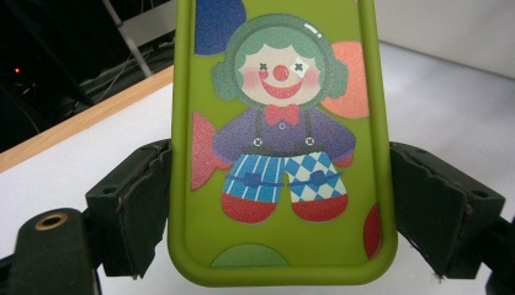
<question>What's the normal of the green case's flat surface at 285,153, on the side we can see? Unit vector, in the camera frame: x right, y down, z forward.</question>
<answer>x=0.03, y=-0.16, z=-0.99</answer>
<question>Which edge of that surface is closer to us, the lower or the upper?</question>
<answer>The lower edge</answer>
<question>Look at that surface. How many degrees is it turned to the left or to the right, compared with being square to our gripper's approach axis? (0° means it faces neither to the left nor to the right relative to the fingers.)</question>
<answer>To the right by 1 degree</answer>
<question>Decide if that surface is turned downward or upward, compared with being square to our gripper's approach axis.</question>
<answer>Upward</answer>
